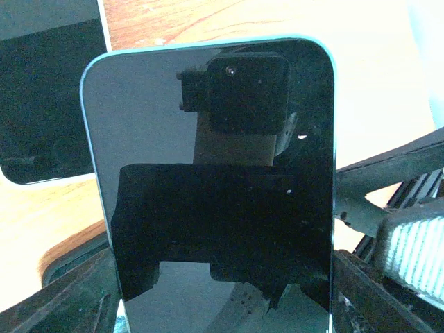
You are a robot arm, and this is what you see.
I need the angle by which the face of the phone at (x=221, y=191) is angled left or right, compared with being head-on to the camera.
Left by 2 deg

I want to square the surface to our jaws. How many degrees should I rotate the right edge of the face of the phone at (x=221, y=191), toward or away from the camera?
Turn it away from the camera by 1 deg

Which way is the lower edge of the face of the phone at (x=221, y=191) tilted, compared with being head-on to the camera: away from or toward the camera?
Away from the camera

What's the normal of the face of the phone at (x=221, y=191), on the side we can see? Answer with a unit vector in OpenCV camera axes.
x=-0.03, y=0.21, z=-0.98

